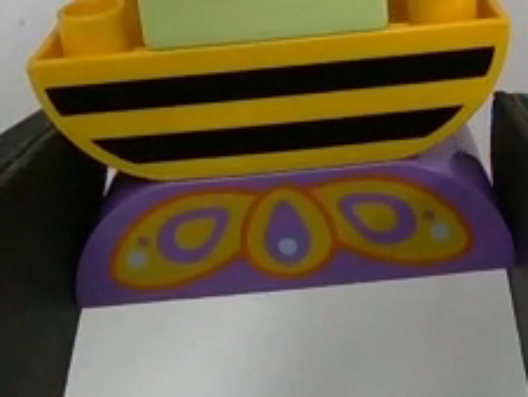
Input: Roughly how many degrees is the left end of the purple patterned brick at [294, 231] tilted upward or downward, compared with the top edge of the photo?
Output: 7° down.
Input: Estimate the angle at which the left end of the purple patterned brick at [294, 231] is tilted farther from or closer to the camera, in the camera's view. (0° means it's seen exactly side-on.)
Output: 8° farther.
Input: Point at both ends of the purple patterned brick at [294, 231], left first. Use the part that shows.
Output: [76, 256] and [506, 206]
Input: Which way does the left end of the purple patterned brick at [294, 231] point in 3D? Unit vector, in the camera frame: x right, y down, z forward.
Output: [-0.98, 0.11, 0.16]
